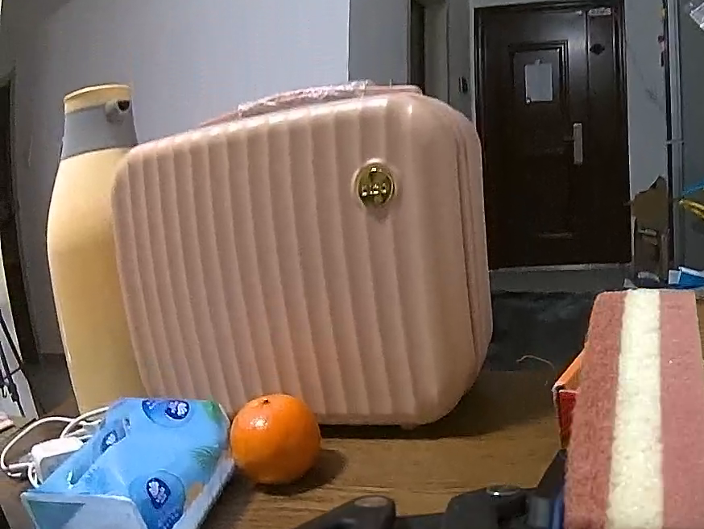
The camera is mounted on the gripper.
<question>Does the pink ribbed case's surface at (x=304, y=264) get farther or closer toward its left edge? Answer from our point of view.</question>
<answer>Farther</answer>
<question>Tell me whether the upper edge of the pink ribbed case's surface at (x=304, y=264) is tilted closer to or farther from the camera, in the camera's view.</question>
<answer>Closer</answer>
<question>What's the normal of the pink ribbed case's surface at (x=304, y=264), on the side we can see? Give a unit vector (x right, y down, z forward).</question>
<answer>x=-0.38, y=0.19, z=-0.91</answer>
